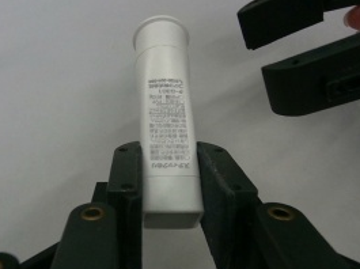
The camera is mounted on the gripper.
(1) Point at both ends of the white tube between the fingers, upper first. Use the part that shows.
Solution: column 157, row 16 and column 175, row 228
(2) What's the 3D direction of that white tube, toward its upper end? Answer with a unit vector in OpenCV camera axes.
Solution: [-0.09, -0.84, 0.53]
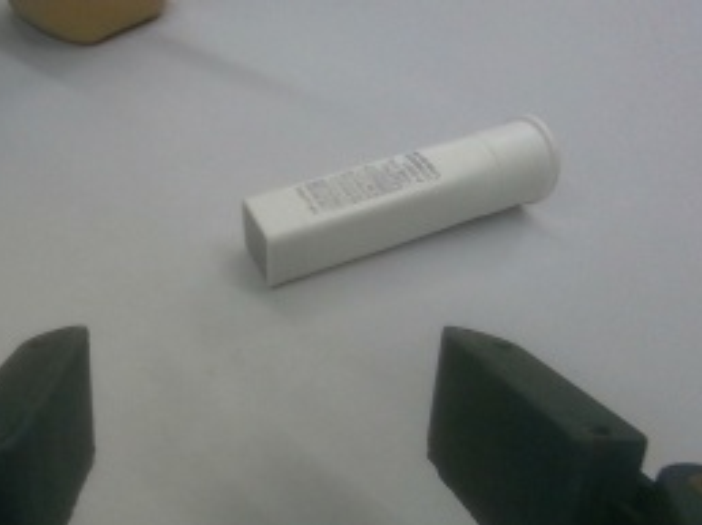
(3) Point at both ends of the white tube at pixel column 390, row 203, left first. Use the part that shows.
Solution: column 247, row 246 and column 557, row 151
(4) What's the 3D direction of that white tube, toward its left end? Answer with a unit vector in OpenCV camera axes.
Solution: [-0.89, 0.28, -0.36]
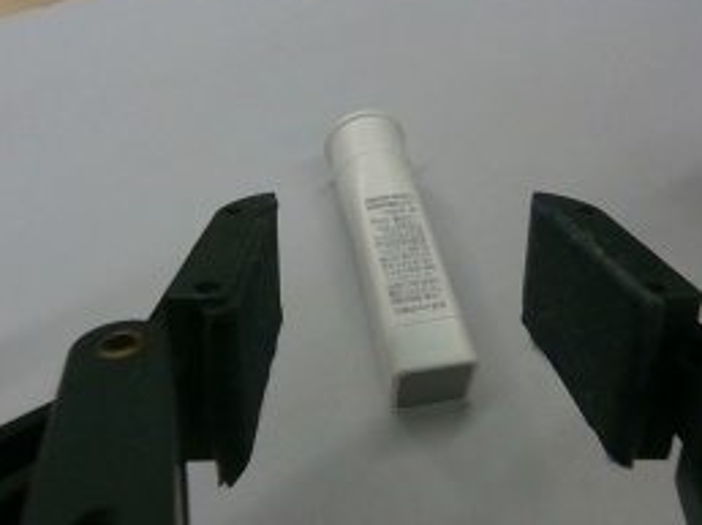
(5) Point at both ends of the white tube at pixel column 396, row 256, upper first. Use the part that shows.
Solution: column 353, row 114 and column 442, row 405
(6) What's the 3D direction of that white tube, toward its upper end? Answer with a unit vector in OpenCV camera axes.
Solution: [-0.18, -0.77, 0.61]
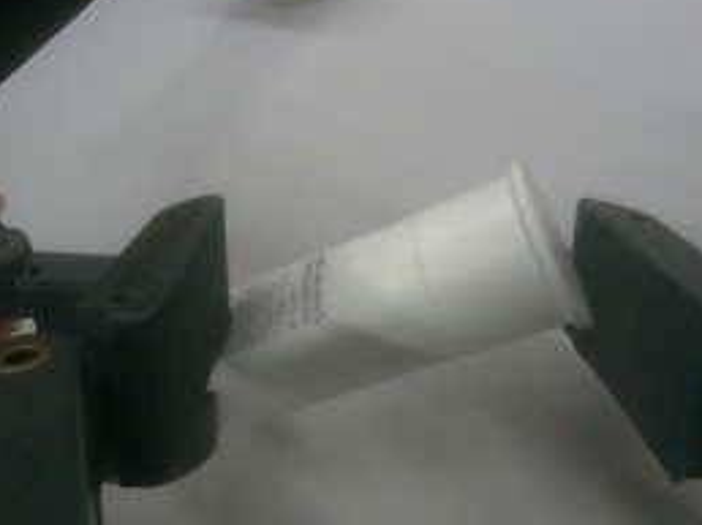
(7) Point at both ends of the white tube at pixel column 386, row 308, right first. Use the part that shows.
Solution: column 563, row 240 and column 207, row 376
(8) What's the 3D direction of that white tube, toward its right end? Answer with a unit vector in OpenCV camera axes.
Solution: [0.87, -0.36, -0.34]
